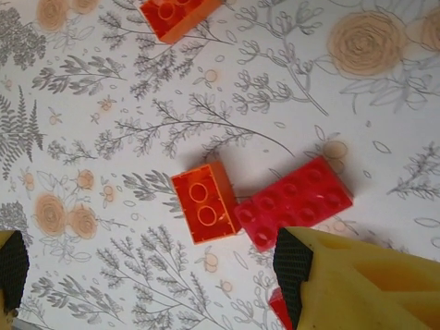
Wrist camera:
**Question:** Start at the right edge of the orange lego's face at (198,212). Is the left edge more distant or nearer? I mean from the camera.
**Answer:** More distant

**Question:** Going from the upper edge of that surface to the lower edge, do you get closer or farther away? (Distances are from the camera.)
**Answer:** Farther away

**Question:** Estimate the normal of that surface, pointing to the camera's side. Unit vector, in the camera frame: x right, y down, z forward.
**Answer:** [-0.28, 0.11, -0.95]

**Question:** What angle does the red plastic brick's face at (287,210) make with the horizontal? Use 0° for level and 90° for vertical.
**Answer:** 2 degrees

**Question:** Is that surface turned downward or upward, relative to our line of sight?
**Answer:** Down

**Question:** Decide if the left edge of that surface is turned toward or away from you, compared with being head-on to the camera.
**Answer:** Away

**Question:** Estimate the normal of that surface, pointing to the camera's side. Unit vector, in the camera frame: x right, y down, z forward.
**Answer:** [-0.35, 0.11, -0.93]

